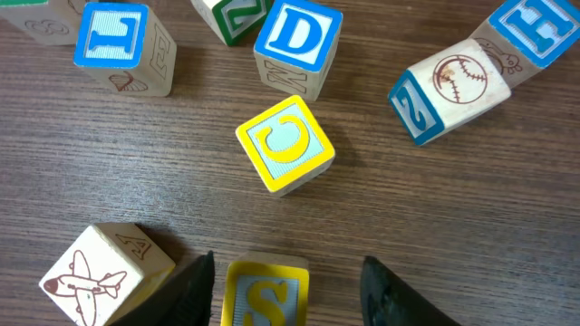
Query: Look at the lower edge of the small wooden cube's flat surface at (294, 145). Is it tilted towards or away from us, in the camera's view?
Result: towards
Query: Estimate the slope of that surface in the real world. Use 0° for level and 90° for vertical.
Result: 0°
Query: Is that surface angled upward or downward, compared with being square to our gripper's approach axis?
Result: up
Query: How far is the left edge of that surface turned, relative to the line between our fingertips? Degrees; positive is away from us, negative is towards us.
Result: 2
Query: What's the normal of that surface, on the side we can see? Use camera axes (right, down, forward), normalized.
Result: x=-0.04, y=-0.17, z=-0.99
